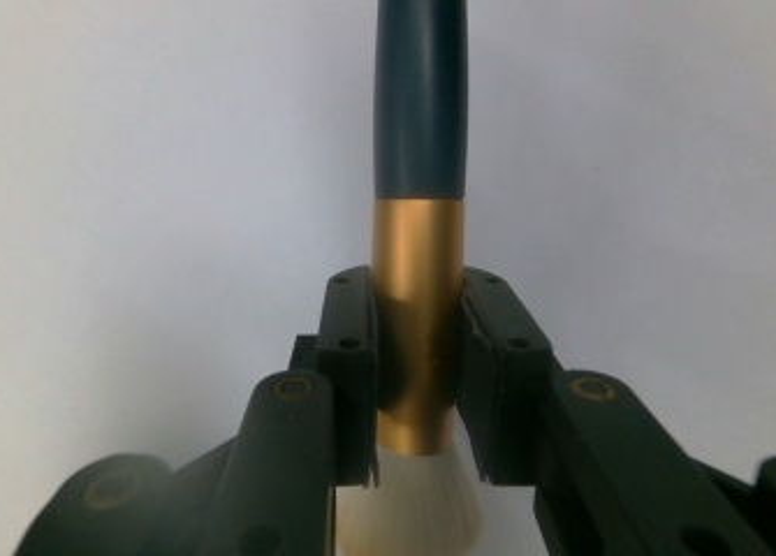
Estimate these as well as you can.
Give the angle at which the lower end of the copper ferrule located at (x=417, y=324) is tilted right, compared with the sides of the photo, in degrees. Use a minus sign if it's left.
0
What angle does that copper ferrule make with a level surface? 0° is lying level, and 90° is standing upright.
19 degrees
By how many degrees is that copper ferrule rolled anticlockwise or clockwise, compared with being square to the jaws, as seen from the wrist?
anticlockwise by 2 degrees
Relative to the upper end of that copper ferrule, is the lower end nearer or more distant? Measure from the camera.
more distant
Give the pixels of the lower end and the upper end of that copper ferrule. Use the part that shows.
(x=418, y=455) and (x=417, y=200)
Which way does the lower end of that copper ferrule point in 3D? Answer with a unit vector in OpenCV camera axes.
x=0.02, y=0.97, z=0.24
